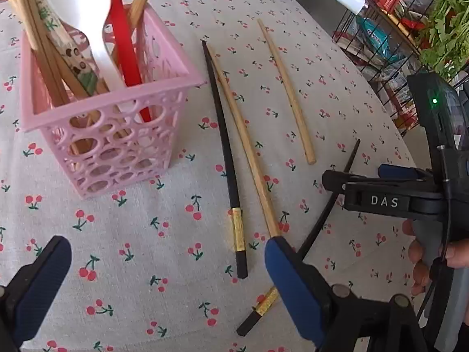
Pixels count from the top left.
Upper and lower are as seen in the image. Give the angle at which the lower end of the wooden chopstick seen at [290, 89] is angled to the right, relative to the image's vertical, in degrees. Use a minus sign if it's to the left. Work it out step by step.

Ends: lower [312, 164]; upper [258, 18]
Result: 20

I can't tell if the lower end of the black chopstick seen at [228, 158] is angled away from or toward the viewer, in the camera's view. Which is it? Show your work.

Ends: lower [242, 278]; upper [203, 40]
Axis, upper to lower (right, down, forward): (0.15, 0.91, -0.38)
Result: Toward.

